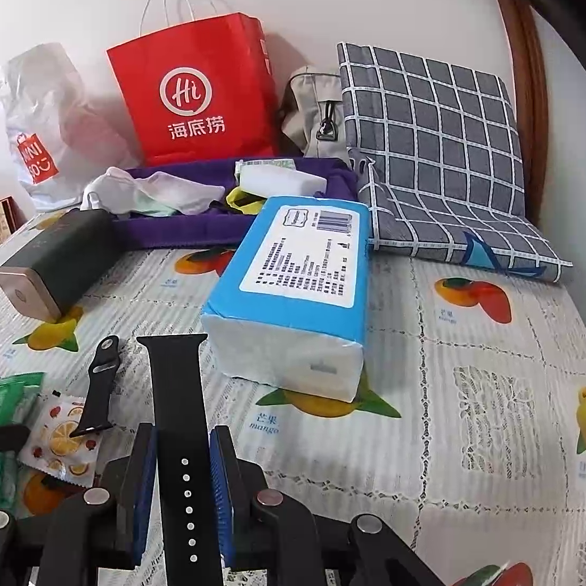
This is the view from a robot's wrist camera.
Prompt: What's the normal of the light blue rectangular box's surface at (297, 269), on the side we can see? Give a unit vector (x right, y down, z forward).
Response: (-0.01, -0.76, -0.65)

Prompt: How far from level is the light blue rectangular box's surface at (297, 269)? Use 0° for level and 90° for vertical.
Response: 2°.

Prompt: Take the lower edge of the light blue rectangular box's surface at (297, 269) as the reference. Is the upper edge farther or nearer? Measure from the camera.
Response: Farther.

